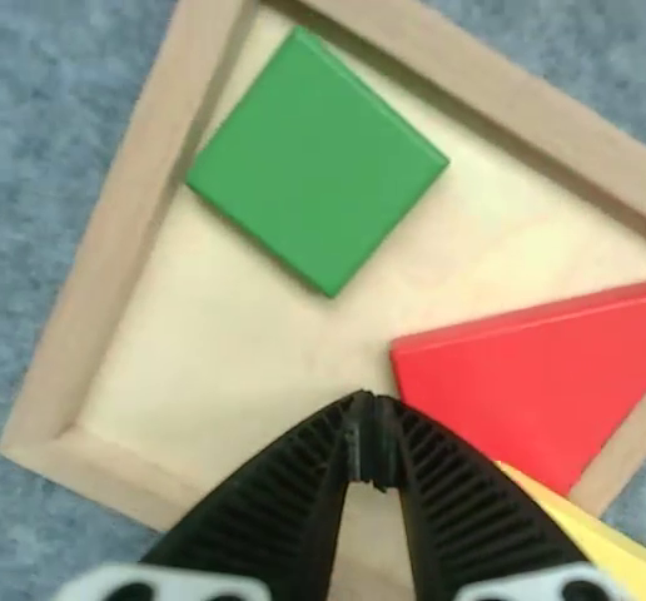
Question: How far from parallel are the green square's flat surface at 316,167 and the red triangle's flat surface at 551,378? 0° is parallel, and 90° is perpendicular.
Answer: 3°

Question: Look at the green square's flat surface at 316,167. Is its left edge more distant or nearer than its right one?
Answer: More distant

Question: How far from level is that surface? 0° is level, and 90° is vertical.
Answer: 2°

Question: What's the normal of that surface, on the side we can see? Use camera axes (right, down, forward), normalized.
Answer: (-0.17, 0.26, -0.95)

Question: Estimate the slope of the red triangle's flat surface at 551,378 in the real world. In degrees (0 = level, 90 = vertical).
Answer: 2°

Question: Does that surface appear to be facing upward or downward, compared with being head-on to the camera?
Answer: Downward

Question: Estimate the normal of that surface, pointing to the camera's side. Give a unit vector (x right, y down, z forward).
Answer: (-0.16, 0.30, -0.94)

